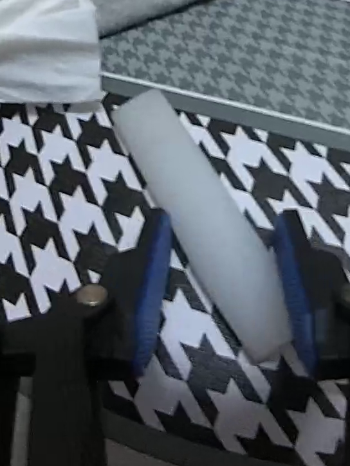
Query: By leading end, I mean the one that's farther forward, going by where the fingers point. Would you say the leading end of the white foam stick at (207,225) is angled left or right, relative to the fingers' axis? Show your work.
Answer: Ends: upper (135,97); lower (284,348)
Axis, lower to upper (right, down, forward): (-0.43, -0.81, 0.40)
Fingers: (0.11, -0.52, 0.85)
Result: left
